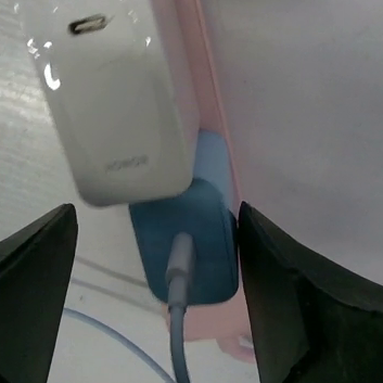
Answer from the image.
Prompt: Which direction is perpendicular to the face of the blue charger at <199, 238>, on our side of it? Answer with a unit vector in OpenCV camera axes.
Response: [0.06, 0.39, -0.92]

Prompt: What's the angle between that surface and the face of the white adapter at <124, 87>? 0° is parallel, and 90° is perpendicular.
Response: 4 degrees

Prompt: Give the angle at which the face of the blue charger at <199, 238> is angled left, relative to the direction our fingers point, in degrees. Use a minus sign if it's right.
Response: -2

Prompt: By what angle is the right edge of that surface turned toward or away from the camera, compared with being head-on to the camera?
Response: Away by 5 degrees

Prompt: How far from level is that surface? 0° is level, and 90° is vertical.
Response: 2 degrees

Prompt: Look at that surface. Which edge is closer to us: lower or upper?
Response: Upper

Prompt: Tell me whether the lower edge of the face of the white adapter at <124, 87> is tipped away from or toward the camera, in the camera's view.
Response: Away

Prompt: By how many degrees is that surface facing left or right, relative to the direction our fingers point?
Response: Right by 6 degrees

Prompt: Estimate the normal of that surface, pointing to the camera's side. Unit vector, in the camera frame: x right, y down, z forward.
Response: [0.13, 0.38, -0.91]

